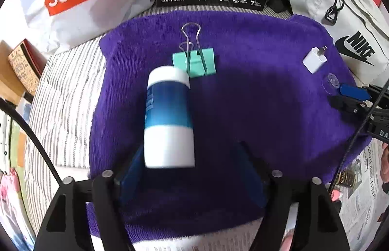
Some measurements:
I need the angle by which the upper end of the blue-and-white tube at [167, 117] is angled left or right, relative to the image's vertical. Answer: 0 degrees.
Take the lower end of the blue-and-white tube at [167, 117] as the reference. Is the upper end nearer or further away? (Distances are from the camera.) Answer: Further away.
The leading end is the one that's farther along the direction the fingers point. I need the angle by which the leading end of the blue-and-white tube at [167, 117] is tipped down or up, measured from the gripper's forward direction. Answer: Up by 51 degrees.
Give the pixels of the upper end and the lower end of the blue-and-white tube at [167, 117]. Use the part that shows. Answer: [168, 65] and [168, 169]
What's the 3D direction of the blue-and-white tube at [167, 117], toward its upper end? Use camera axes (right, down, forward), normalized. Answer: x=-0.06, y=-0.96, z=0.27
